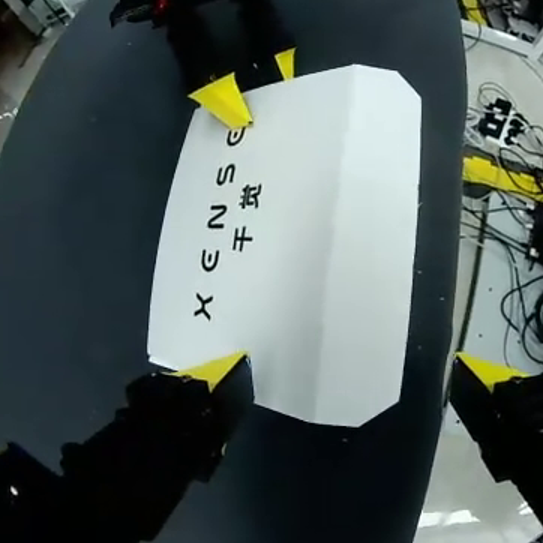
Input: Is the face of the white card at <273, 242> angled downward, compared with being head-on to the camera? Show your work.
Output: Normal (right, down, forward): x=-0.60, y=-0.14, z=-0.79
Result: no
